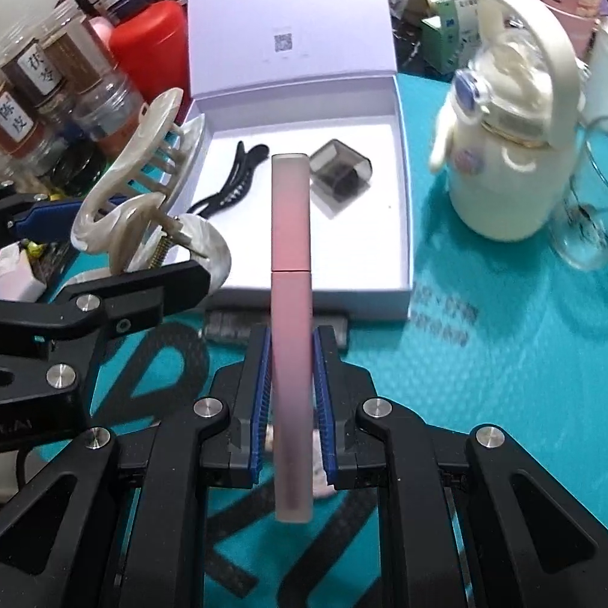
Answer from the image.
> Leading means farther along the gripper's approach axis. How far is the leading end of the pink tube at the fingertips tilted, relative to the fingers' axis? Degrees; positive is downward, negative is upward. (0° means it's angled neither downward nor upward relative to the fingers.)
-66
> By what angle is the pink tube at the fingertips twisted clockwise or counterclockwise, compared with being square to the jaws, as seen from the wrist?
1° counterclockwise
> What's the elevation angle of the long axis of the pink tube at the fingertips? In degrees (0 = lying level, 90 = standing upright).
19°
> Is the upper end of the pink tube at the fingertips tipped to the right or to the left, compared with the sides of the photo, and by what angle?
1° to the left
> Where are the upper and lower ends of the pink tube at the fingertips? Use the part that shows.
(x=289, y=154) and (x=294, y=523)
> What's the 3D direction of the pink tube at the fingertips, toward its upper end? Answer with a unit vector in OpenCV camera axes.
[-0.02, -1.00, -0.02]
